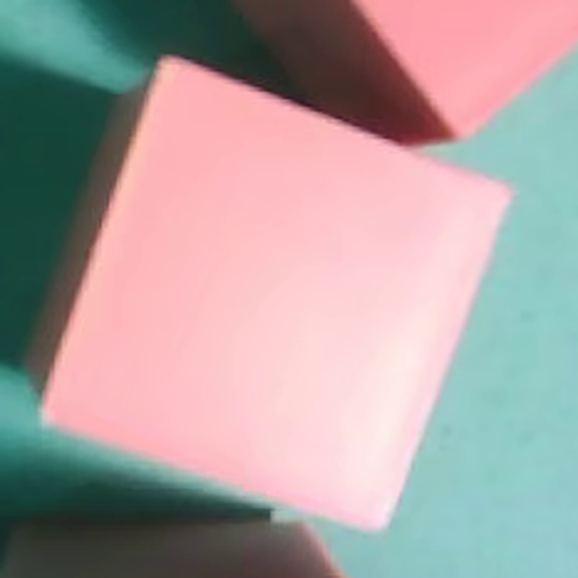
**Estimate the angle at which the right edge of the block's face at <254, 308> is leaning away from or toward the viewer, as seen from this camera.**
Away from the viewer by 12 degrees

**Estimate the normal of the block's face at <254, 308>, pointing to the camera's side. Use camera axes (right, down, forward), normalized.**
[0.24, 0.06, -0.97]

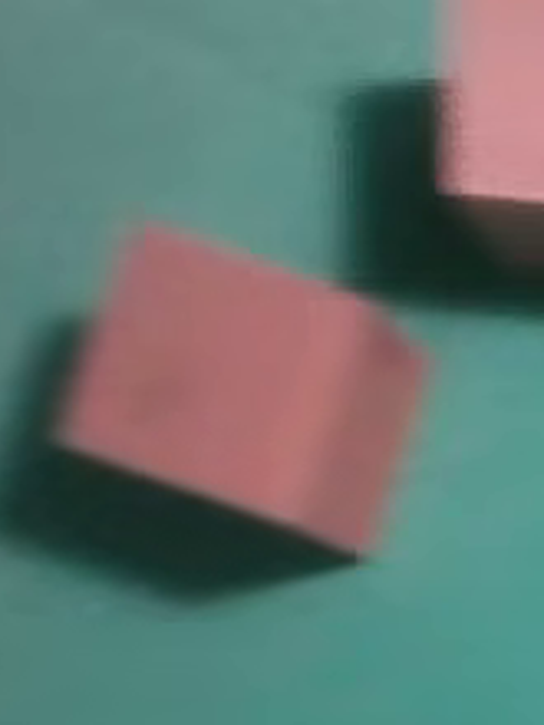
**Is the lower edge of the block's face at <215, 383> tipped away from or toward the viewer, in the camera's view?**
Toward the viewer

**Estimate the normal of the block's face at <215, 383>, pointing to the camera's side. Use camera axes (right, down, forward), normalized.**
[-0.38, -0.27, -0.89]

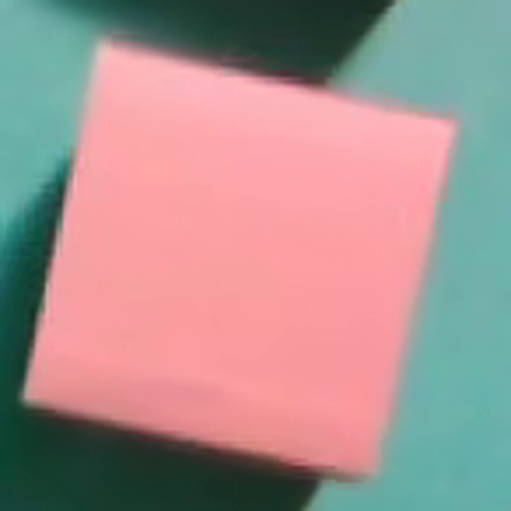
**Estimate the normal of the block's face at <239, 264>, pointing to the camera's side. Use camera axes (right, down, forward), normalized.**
[0.08, -0.14, -0.99]

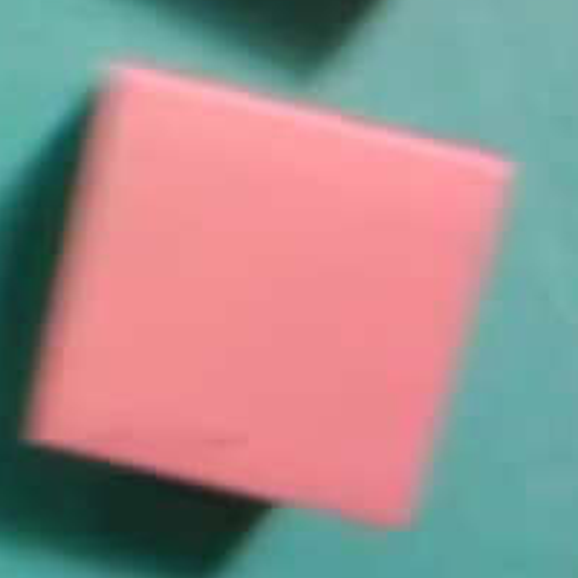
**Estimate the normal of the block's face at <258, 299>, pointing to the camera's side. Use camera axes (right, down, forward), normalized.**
[0.18, 0.13, -0.97]

